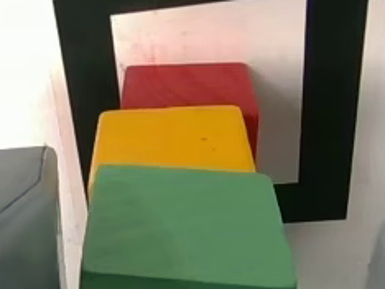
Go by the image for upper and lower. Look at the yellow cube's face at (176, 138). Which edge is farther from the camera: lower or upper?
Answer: Upper.
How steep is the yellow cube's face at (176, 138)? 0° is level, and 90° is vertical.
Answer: 85 deg.
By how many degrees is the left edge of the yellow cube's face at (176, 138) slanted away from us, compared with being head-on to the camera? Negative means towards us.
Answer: 0
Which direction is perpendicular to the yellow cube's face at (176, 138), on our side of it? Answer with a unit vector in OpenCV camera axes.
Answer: (0.01, -0.83, -0.56)
